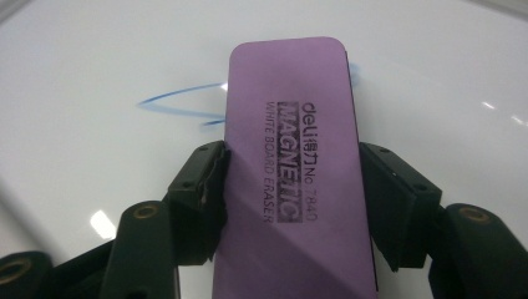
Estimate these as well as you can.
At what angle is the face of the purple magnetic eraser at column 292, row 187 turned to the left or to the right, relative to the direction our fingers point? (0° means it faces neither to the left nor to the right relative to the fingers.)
to the left by 7°

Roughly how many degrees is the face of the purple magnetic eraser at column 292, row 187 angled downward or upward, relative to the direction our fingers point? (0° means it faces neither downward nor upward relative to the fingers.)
upward by 35°

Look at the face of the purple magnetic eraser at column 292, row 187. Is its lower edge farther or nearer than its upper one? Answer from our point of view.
nearer

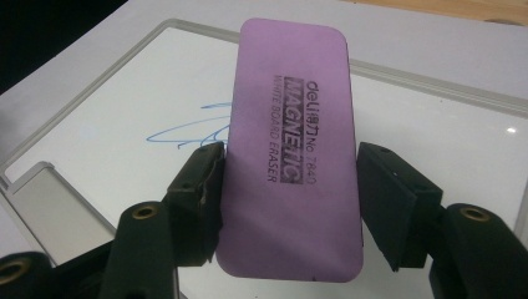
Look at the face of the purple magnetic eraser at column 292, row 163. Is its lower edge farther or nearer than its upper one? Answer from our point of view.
nearer

